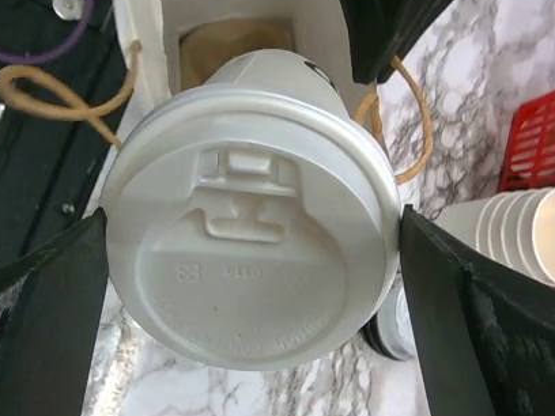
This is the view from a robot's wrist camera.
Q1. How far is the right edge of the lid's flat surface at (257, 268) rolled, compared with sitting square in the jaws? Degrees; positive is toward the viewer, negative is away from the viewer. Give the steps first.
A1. Normal (right, down, forward): [-0.07, 0.50, -0.86]
Line between the fingertips: [1.00, -0.01, 0.00]
Result: 4

